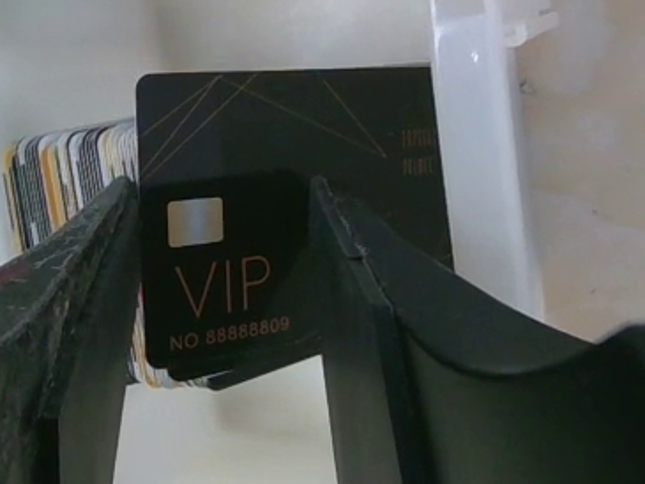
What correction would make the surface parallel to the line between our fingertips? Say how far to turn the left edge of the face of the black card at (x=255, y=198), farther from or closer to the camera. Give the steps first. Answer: Normal (right, down, forward): (0.45, 0.05, -0.89)
Line between the fingertips: (0.99, -0.01, 0.10)
Result: Turn it 21° farther from the camera
